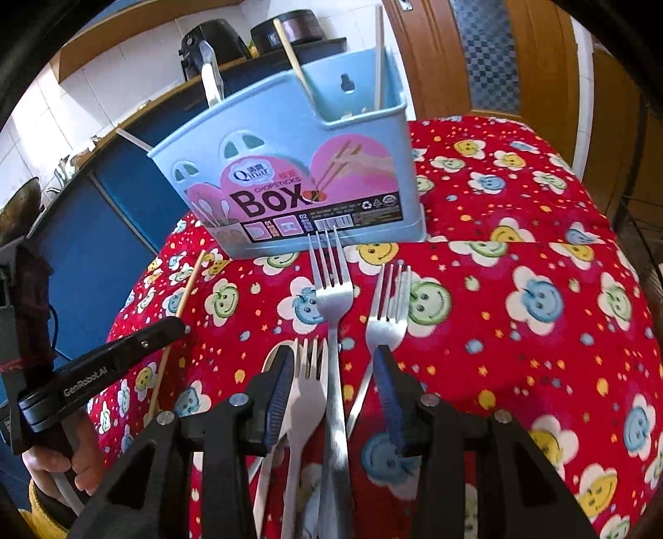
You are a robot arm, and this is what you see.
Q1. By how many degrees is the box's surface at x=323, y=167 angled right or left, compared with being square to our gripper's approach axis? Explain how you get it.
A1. Normal (right, down, forward): x=-0.12, y=0.77, z=-0.62
Fingers: x=0.00, y=-0.19, z=0.98
Result: Left by 9 degrees

